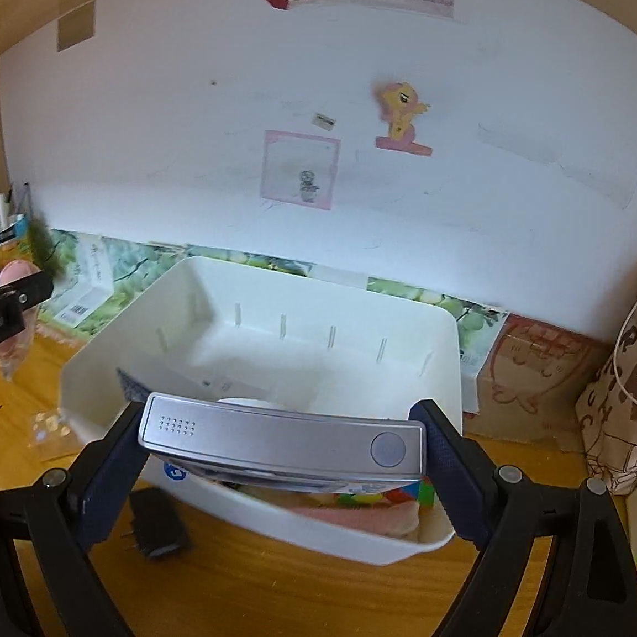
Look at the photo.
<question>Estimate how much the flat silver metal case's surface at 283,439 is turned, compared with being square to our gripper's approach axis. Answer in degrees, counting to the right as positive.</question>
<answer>1</answer>
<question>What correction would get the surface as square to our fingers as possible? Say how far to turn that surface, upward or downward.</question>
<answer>Turn it down by 45 degrees.</answer>
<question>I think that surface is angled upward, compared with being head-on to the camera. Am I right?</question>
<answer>Yes.</answer>
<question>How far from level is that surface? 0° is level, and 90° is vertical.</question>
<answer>23 degrees.</answer>
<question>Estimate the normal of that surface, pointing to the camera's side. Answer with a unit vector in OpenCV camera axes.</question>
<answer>(0.11, -0.48, -0.87)</answer>
